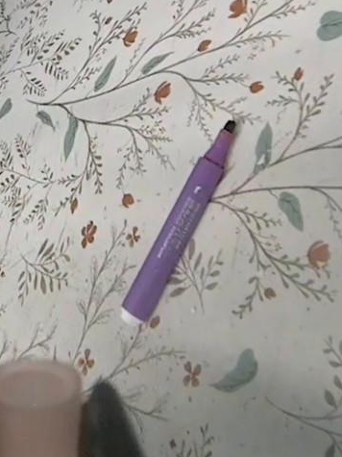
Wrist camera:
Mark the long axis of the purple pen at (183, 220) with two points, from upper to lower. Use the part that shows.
(235, 122) and (129, 320)
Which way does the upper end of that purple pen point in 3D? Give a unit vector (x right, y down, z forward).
(0.51, -0.86, -0.05)
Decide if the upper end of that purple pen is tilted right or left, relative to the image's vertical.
Right.
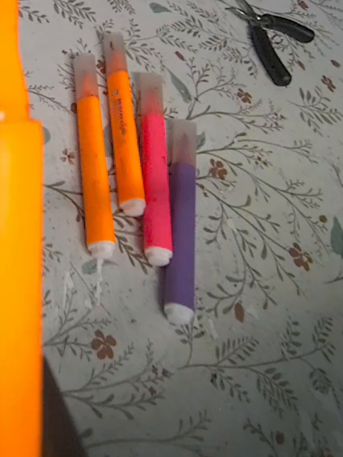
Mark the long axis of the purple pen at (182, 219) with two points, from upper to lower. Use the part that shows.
(184, 120) and (180, 325)
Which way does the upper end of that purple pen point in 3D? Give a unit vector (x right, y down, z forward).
(0.07, -0.84, 0.53)
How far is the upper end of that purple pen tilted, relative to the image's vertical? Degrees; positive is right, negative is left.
1
